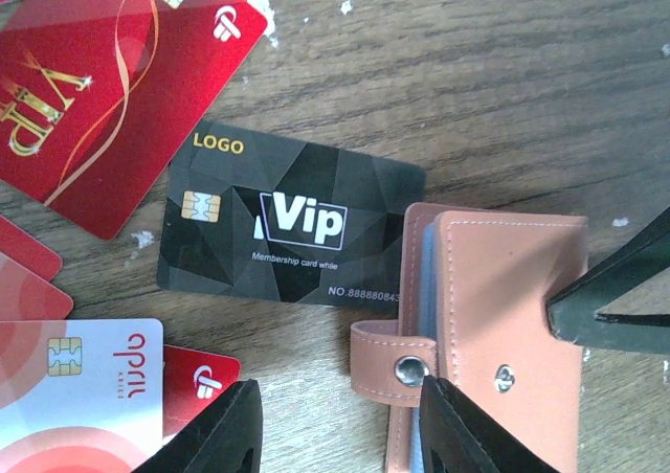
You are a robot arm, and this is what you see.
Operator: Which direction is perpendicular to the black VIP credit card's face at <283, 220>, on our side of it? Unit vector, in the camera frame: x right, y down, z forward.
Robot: [0.27, 0.02, -0.96]
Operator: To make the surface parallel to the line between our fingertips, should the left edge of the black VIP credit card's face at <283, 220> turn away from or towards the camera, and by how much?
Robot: turn it 16° away from the camera
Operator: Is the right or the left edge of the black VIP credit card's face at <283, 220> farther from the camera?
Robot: right
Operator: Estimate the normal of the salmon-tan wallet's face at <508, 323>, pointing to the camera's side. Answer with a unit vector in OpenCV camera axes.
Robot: [0.40, -0.01, -0.92]
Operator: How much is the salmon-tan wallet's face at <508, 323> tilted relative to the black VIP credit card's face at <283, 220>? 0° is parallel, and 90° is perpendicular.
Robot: 8°
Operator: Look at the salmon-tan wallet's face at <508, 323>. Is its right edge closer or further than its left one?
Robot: further
